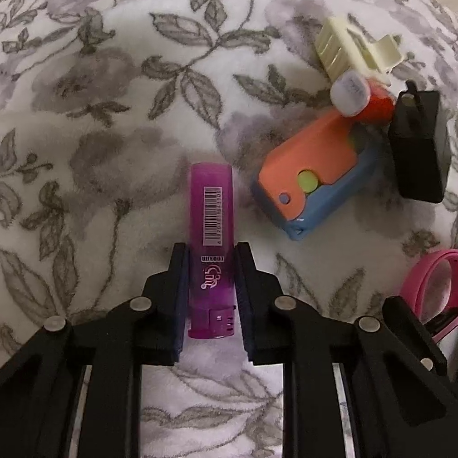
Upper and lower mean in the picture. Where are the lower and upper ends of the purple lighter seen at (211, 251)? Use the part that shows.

(210, 338) and (212, 162)

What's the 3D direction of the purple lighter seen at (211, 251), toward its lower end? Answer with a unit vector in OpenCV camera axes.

[0.00, 1.00, -0.04]

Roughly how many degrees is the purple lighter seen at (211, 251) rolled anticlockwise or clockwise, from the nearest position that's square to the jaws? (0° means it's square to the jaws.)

0°

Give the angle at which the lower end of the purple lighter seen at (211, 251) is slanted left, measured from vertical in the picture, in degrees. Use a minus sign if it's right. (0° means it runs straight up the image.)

1

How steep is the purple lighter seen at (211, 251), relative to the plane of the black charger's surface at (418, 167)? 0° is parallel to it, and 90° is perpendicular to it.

54°

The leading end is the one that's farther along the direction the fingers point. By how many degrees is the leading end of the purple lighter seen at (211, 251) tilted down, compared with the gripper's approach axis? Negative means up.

-62

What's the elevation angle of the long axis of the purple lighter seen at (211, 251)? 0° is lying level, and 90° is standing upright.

4°

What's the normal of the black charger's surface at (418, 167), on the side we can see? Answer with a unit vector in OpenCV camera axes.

[-0.56, 0.80, -0.21]

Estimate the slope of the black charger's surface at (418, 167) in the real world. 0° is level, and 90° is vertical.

86°

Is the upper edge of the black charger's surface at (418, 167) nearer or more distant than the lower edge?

Nearer

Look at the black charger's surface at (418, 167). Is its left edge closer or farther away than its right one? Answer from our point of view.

Farther away

